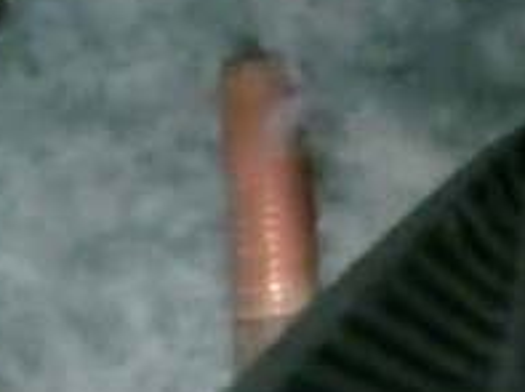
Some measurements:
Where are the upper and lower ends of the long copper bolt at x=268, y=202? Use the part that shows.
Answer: x=261, y=51 and x=276, y=360
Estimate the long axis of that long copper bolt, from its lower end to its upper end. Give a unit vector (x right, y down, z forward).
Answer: x=-0.09, y=-0.99, z=-0.08
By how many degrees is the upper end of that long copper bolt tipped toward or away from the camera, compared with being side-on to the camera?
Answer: 5 degrees toward the camera.
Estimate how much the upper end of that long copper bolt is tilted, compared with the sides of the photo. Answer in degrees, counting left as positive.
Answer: 3
